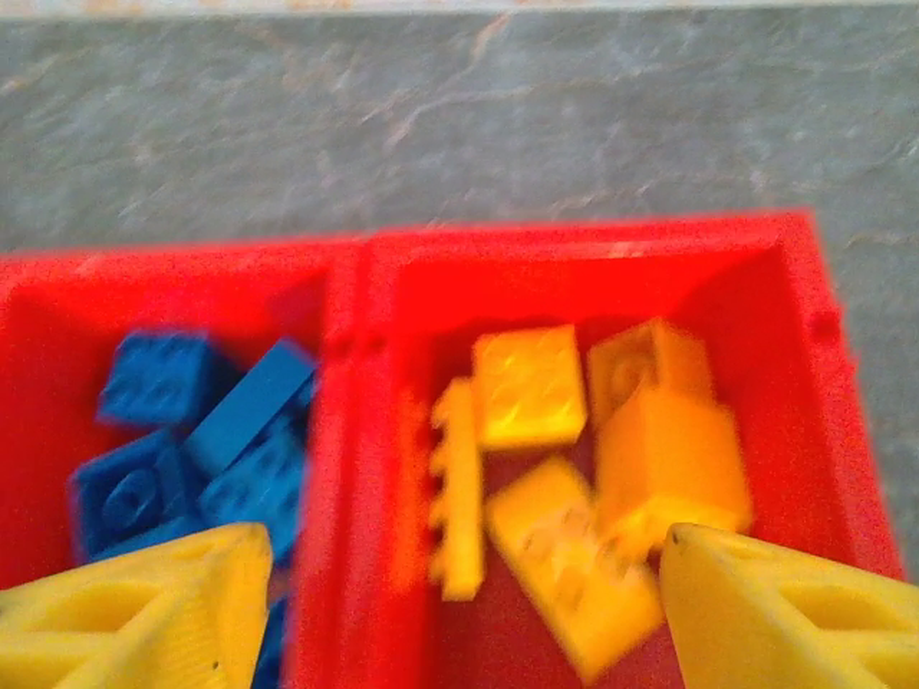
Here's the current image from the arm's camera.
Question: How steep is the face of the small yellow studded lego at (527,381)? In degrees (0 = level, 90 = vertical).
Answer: 5 degrees

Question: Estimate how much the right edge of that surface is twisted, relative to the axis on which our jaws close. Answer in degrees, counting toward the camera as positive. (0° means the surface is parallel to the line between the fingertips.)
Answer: 10

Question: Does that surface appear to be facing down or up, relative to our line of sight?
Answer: Up

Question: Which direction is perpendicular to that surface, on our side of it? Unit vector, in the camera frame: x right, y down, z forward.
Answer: (-0.19, -0.33, -0.93)

